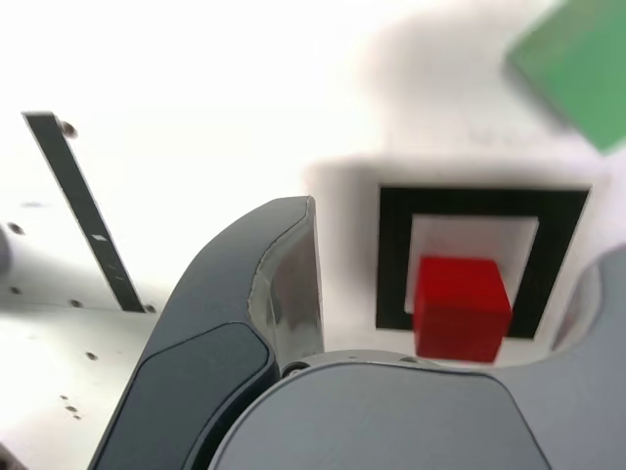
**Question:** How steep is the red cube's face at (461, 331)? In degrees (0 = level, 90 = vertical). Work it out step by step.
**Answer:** Normal (right, down, forward): [-0.17, 0.55, -0.82]
Up: [-0.16, 0.57, -0.81]
Result: 1°

